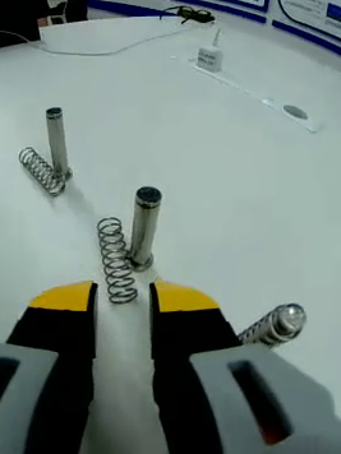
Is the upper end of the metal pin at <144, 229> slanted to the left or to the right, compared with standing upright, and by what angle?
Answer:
1 degree to the left
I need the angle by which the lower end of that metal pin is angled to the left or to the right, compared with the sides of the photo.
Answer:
7 degrees to the left
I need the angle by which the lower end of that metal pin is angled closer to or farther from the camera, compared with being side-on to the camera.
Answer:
55 degrees farther from the camera
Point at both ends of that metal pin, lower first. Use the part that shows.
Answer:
<138, 271> and <149, 186>
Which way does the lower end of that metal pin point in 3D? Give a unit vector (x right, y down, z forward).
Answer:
(-0.14, 0.60, 0.79)
